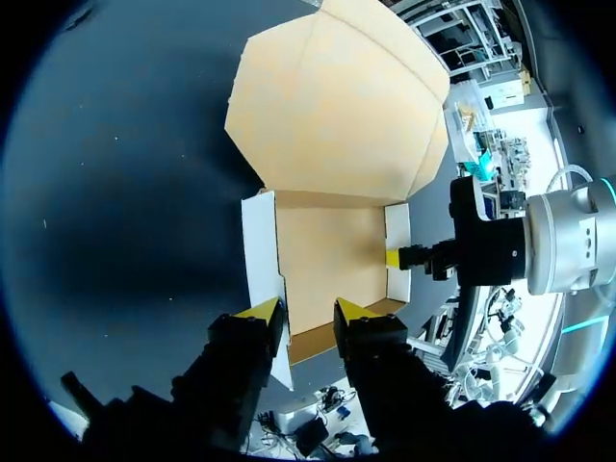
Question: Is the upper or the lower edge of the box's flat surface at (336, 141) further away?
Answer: the lower edge

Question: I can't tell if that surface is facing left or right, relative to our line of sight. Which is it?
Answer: right

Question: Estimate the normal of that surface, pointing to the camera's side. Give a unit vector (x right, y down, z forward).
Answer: (0.45, 0.67, -0.59)

